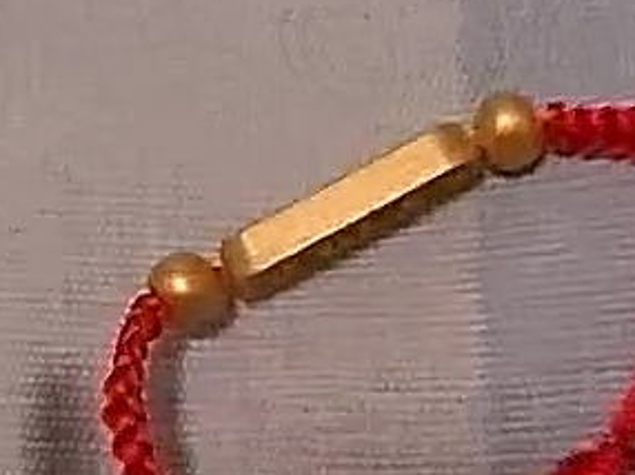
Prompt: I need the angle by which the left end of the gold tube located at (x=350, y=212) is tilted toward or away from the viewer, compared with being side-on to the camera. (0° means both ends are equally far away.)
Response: 1° away

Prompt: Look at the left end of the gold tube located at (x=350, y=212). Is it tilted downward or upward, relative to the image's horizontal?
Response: down

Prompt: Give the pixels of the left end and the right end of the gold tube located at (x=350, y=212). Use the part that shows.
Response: (x=227, y=280) and (x=473, y=142)

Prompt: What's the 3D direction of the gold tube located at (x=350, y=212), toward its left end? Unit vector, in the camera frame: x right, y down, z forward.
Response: x=-0.87, y=0.49, z=0.05

